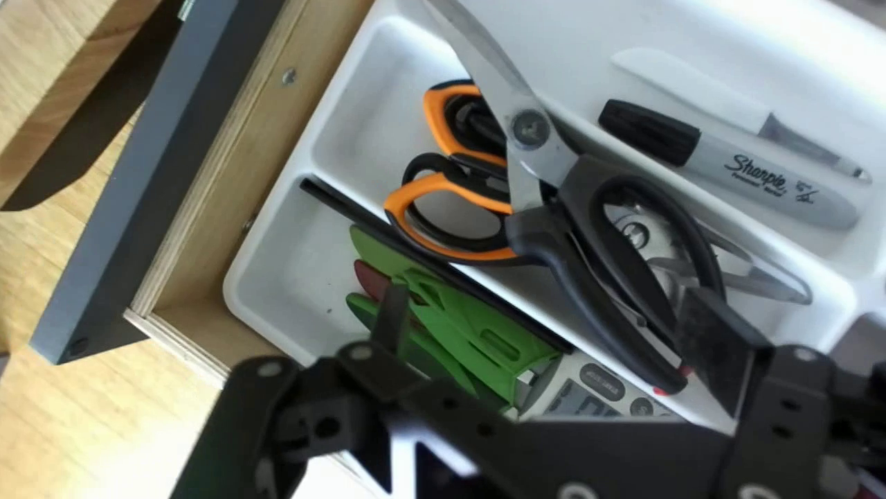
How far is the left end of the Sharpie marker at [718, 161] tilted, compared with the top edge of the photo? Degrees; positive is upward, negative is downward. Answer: 25
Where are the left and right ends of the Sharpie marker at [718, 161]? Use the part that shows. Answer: [603, 108] and [854, 224]
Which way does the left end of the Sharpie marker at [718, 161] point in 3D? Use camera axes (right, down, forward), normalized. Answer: [-0.86, -0.47, 0.18]
